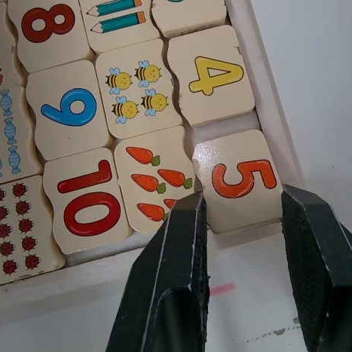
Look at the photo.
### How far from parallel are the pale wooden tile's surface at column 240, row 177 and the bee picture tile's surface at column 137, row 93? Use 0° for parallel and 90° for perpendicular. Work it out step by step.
Normal (right, down, forward): (-0.23, -0.32, -0.92)
Other normal: (-0.13, -0.08, -0.99)
Result: 15°

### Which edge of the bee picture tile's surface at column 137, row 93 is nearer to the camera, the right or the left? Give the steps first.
Normal (right, down, forward): (-0.13, -0.08, -0.99)
Result: the right edge

